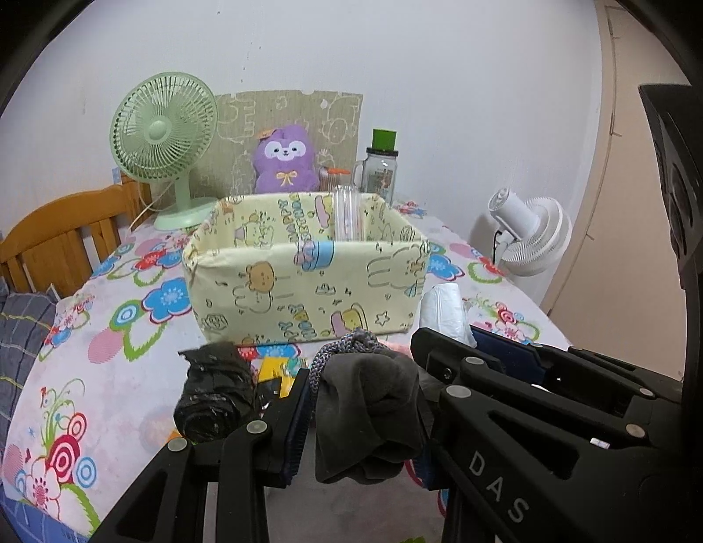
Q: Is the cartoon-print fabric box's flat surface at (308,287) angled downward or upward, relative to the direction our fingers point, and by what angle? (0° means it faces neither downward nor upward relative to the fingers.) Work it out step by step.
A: Normal (right, down, forward): [0.25, 0.53, -0.81]
Fingers: [0.00, -0.14, 0.99]
Result: 25 degrees downward
